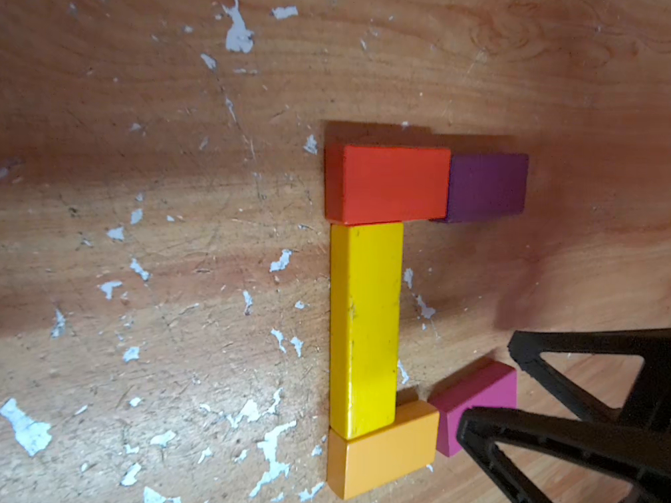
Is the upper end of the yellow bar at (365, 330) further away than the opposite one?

no

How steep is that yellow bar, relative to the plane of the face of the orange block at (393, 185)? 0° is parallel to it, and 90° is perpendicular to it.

1°

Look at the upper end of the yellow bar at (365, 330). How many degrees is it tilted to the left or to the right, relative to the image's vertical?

2° right

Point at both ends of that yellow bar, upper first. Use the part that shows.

(369, 222) and (361, 440)

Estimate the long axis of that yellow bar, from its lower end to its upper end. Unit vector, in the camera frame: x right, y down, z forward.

[0.02, -0.99, -0.15]

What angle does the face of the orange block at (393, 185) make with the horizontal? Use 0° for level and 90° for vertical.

1°

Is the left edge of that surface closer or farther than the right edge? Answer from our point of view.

closer

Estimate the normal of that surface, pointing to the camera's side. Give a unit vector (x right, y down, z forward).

[0.57, 0.12, -0.82]

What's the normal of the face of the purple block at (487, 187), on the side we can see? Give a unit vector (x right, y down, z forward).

[0.58, 0.13, -0.81]

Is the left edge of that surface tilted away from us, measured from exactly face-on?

no

